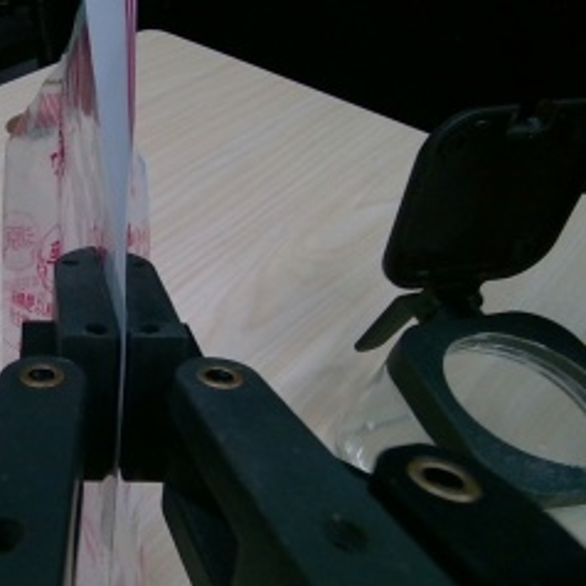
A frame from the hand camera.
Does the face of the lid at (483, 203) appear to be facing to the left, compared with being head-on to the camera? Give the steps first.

Normal (right, down, forward): x=0.43, y=0.58, z=-0.69
Result: No.

